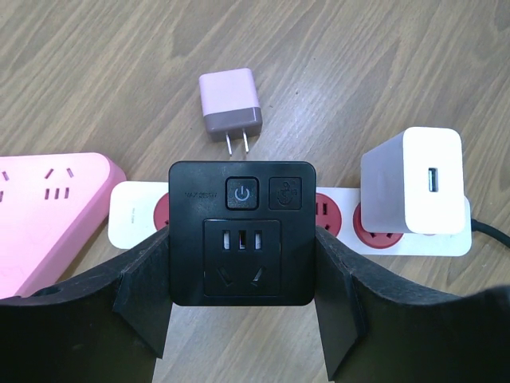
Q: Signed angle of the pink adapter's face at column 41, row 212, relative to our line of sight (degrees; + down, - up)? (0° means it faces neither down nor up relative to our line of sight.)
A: -15
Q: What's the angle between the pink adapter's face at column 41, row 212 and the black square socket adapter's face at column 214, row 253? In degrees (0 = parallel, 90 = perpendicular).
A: 12°.
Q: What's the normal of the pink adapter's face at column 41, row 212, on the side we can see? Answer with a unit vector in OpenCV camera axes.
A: (0.05, -0.28, -0.96)
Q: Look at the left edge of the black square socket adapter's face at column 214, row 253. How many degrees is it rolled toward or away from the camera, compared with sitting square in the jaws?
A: 2° toward.
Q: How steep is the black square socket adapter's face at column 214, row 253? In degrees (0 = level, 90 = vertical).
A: 3°.
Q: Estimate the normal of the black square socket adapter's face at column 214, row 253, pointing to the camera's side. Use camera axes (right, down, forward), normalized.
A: (0.02, -0.07, -1.00)
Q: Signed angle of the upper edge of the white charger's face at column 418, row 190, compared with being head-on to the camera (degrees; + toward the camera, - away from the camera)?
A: -9
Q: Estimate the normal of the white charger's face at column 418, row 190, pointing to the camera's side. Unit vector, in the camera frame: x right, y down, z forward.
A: (0.04, -0.13, -0.99)
